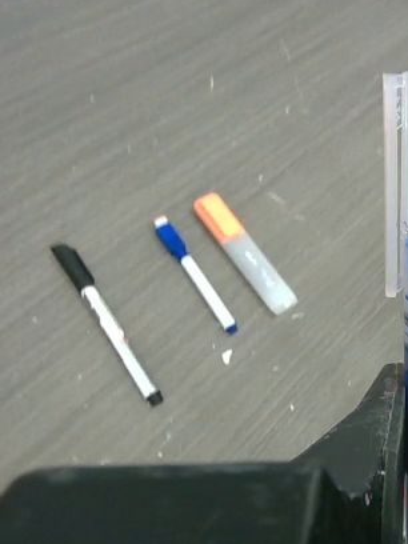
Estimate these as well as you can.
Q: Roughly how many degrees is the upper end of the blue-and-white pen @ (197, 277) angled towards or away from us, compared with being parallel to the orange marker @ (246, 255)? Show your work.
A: Ends: upper (157, 218); lower (235, 331)
Axis, lower to upper (right, down, forward): (-0.50, -0.78, 0.37)
Other ends: upper (200, 197); lower (288, 309)
Other axis, lower to upper: (-0.54, -0.76, 0.36)
Result: 0°
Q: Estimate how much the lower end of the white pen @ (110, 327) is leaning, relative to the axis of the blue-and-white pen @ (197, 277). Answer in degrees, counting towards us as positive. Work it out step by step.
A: Ends: lower (156, 404); upper (60, 242)
Axis, upper to lower (right, down, forward): (0.46, 0.79, -0.40)
Other ends: lower (235, 331); upper (157, 218)
Other axis, upper to lower: (0.50, 0.78, -0.37)
Result: 1
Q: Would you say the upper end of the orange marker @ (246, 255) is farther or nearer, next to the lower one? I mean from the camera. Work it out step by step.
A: Ends: upper (200, 197); lower (288, 309)
Axis, lower to upper (right, down, forward): (-0.54, -0.76, 0.36)
Result: farther
